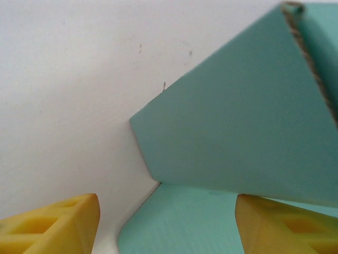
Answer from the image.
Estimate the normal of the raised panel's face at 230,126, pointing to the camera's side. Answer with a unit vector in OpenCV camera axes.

(-0.76, 0.37, -0.53)

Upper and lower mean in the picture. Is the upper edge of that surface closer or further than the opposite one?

closer

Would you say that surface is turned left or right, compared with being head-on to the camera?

left

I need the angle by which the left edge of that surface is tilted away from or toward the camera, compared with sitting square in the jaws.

49° away from the camera

